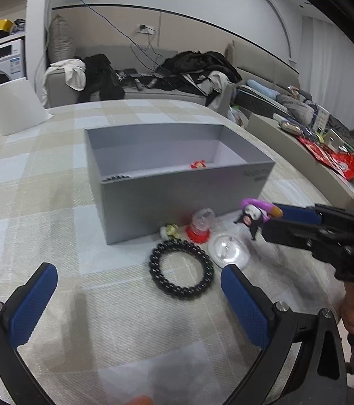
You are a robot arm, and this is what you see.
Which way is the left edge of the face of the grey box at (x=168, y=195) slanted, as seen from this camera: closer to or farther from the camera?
Closer to the camera
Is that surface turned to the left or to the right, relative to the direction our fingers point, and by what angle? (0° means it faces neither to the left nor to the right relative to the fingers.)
To the right by 22 degrees
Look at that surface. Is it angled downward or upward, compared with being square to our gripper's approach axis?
Downward
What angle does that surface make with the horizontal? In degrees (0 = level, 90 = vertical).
89 degrees
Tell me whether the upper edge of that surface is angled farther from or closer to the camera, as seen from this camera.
Closer to the camera
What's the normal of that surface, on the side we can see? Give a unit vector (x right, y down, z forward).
[0.46, 0.65, -0.60]
